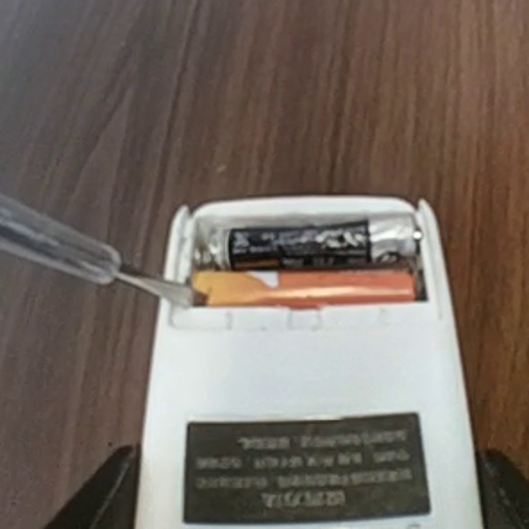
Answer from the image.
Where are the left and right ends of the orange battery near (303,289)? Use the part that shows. (192,289) and (415,286)
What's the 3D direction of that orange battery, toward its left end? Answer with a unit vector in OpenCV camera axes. [-0.99, 0.01, 0.10]
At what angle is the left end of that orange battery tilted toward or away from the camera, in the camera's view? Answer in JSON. {"direction": "away", "degrees": 2}
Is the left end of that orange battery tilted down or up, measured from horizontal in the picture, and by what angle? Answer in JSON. {"direction": "down", "degrees": 1}
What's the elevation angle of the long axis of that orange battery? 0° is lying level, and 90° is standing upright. 27 degrees
